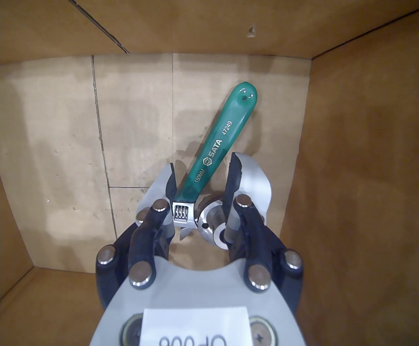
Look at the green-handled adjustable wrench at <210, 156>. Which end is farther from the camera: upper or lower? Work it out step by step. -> Ends: lower <172, 224>; upper <249, 83>
Axis, upper to lower (right, down, forward): x=-0.47, y=0.84, z=0.27
Result: lower
